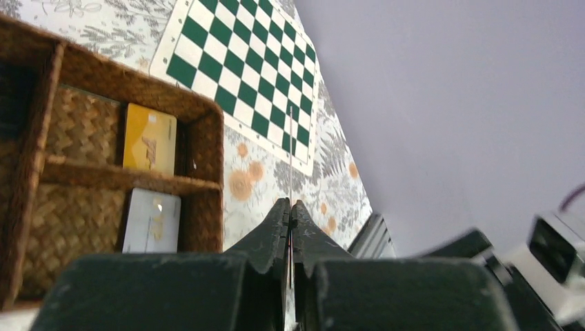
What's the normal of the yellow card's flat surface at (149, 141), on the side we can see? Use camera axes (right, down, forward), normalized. x=0.76, y=-0.21, z=-0.61
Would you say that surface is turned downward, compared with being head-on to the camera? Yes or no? no
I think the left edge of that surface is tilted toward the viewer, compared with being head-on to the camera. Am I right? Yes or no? yes
